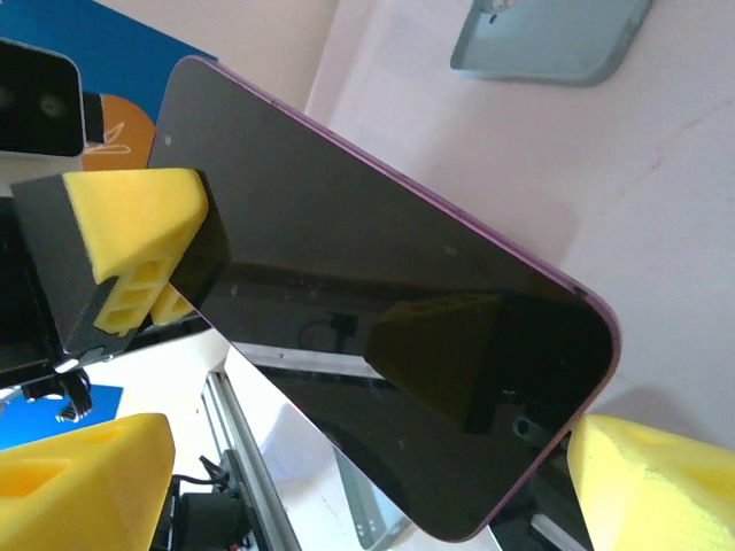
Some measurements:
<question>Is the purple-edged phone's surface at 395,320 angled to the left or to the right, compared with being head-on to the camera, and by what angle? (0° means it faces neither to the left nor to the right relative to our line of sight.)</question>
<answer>30° left</answer>
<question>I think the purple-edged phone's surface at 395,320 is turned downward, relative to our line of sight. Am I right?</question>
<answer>Yep</answer>
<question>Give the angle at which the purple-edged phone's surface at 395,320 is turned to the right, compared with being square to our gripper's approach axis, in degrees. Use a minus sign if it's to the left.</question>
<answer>-34</answer>
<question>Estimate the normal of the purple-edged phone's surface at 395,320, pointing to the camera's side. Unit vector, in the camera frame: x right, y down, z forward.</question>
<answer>x=-0.54, y=0.09, z=-0.84</answer>
